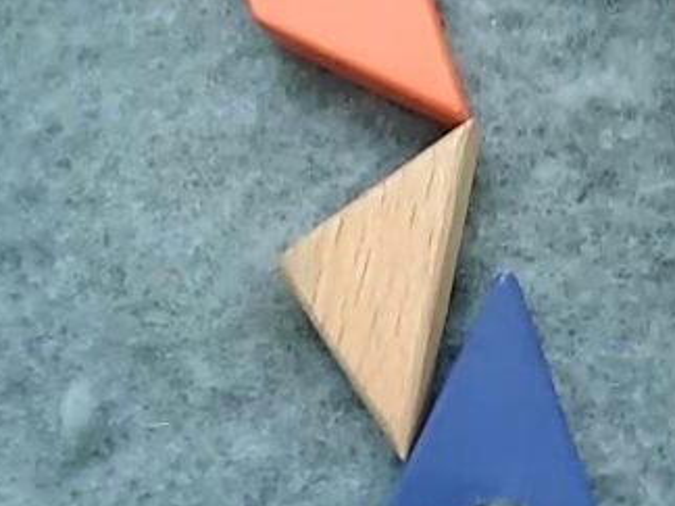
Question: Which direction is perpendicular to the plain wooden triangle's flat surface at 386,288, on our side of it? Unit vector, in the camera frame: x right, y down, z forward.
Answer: [-0.32, -0.20, -0.93]

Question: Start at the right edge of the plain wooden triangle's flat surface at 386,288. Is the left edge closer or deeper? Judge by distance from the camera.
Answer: deeper

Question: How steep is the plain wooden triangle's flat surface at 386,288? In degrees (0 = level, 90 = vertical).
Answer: 2 deg

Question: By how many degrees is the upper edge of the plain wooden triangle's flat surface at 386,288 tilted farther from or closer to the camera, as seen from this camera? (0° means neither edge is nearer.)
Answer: farther from the camera by 10 deg

